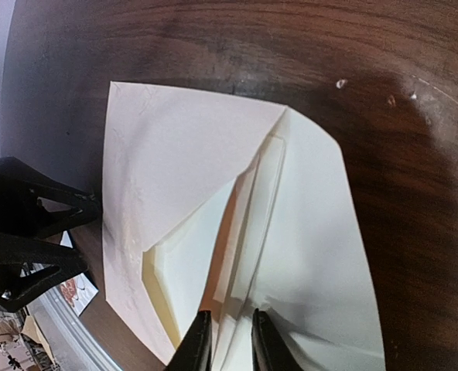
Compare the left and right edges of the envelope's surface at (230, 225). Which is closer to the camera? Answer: The right edge
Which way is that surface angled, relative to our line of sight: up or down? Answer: Down
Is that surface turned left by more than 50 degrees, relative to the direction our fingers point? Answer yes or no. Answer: No
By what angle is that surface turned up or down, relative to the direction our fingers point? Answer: Up by 14 degrees
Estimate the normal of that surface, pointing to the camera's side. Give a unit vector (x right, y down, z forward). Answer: (-0.57, 0.15, -0.81)
